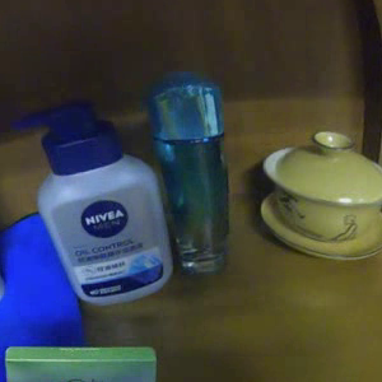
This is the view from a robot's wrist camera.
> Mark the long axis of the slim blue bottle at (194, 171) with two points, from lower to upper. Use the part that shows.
(202, 273) and (178, 72)
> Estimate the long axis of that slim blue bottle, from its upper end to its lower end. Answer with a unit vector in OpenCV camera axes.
[0.07, 0.85, 0.53]
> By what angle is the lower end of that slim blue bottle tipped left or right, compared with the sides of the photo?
Right by 7 degrees.
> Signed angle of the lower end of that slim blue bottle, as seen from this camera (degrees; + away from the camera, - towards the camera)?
31
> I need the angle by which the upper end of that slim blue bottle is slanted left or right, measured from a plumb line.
Right by 2 degrees.
